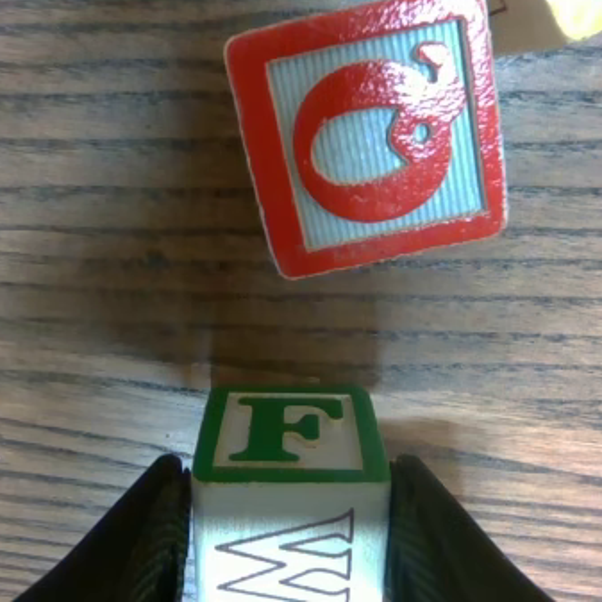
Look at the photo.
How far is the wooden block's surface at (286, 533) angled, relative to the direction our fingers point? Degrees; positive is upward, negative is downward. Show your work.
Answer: Normal (right, down, forward): [0.04, 0.27, -0.96]
Fingers: [-0.03, -0.47, 0.88]
Result: 12
